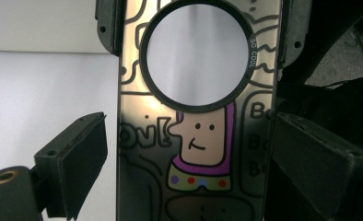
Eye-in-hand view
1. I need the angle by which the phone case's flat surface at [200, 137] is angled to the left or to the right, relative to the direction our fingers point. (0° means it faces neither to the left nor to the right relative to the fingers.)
4° left.
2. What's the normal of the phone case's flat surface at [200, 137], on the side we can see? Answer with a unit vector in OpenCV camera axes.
(0.01, 0.00, -1.00)
